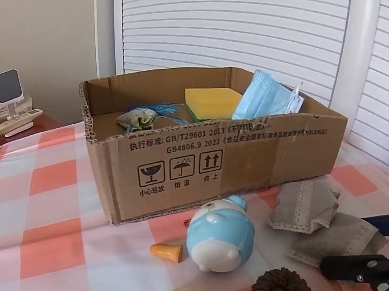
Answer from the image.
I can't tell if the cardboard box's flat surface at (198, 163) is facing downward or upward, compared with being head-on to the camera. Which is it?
downward
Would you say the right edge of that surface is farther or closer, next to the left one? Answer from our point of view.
farther
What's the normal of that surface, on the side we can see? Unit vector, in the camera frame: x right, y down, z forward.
(0.40, 0.44, -0.80)
